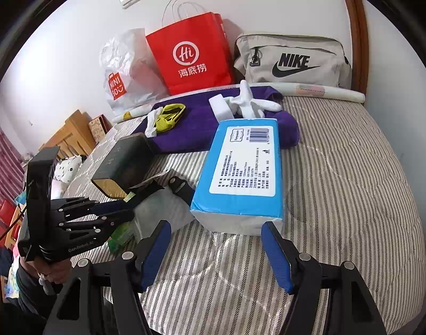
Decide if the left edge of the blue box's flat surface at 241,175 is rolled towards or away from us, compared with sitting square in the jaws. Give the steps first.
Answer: Normal (right, down, forward): [-0.25, -0.66, -0.71]
Line between the fingertips: [1.00, 0.00, -0.02]
Result: away
